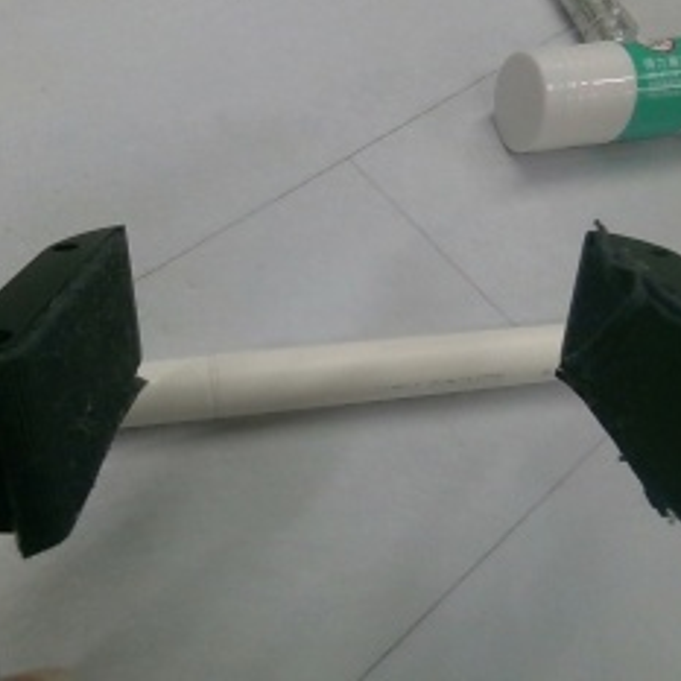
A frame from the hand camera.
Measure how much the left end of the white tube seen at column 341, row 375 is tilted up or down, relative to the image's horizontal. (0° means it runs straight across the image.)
6 degrees down
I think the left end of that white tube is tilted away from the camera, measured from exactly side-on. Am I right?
no
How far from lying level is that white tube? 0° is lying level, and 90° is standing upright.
0 degrees
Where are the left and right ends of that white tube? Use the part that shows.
column 121, row 397 and column 566, row 353
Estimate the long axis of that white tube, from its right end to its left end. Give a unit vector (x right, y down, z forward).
x=-0.97, y=0.09, z=-0.21
